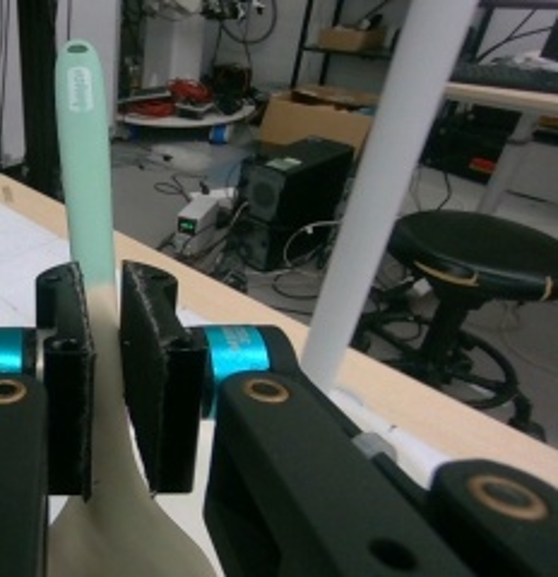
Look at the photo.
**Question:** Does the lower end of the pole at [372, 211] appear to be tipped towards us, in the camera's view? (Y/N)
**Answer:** N

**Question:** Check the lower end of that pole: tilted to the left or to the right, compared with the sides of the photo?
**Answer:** to the left

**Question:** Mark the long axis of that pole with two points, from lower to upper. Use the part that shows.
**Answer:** [314, 385] and [442, 1]

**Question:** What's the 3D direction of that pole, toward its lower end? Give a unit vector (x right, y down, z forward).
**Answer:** (-0.18, 0.81, 0.55)

